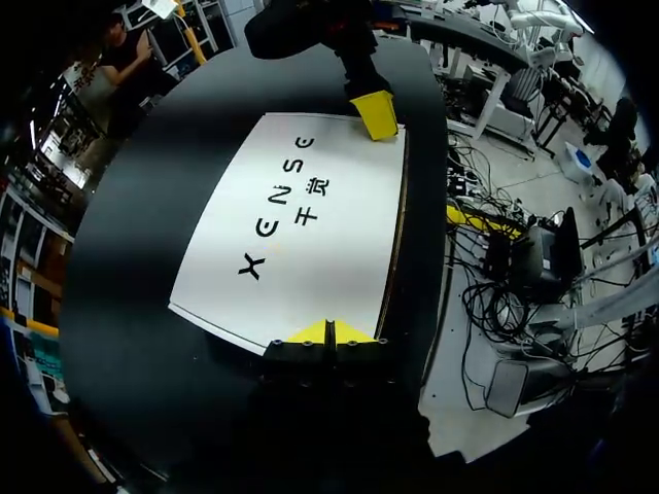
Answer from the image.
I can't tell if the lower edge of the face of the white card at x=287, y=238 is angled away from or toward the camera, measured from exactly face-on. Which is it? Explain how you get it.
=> Normal (right, down, forward): (-0.10, -0.36, -0.93)
Result: Toward
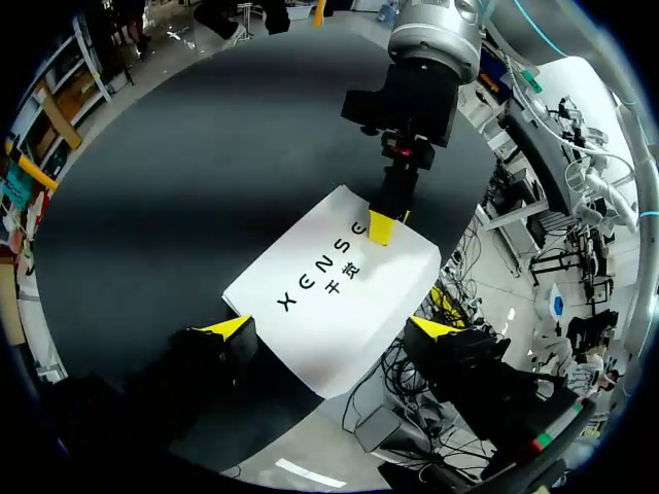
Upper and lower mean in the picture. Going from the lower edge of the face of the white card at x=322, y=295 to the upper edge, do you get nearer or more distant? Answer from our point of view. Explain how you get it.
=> Normal (right, down, forward): (-0.13, -0.50, -0.86)
Result: More distant
